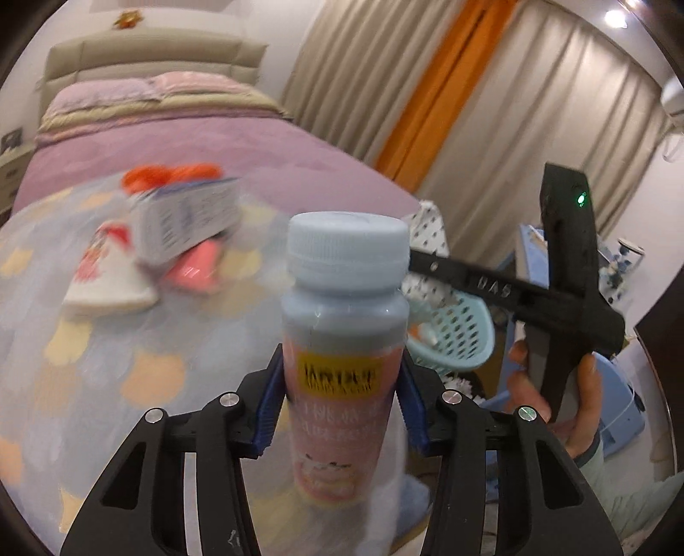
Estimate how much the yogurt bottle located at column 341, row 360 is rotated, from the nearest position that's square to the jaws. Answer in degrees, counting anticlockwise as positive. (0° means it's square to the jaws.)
-3
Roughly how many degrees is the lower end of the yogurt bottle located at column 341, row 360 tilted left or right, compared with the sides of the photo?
Left by 4°
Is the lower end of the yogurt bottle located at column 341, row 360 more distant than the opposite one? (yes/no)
Yes
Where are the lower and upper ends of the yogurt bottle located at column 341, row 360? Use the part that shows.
column 331, row 505 and column 350, row 212
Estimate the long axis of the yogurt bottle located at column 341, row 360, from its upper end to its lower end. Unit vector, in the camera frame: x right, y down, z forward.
(-0.05, 0.97, 0.26)
